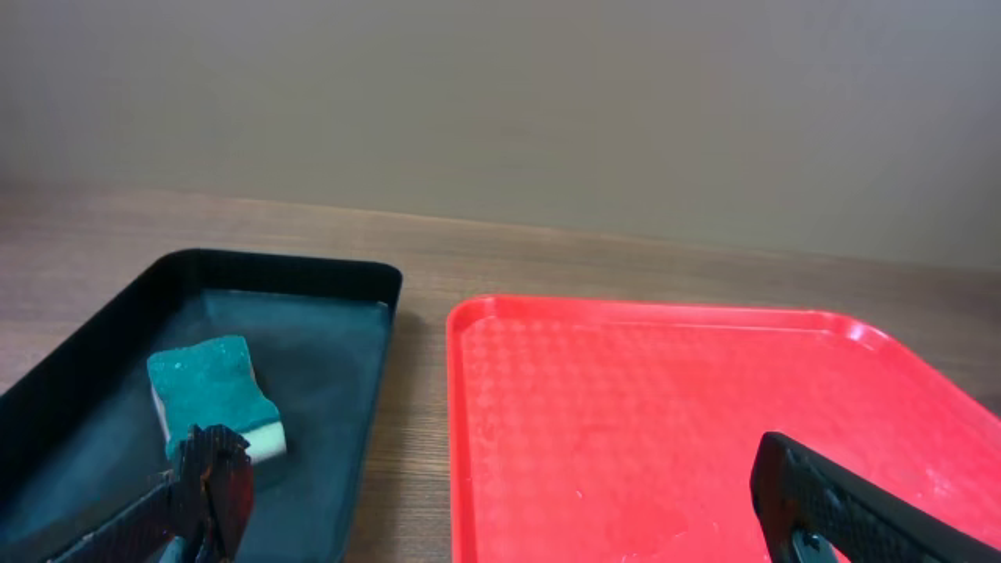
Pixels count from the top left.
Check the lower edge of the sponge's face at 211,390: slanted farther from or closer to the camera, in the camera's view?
closer
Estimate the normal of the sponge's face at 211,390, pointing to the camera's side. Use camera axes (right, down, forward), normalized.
[0.10, -0.87, -0.49]
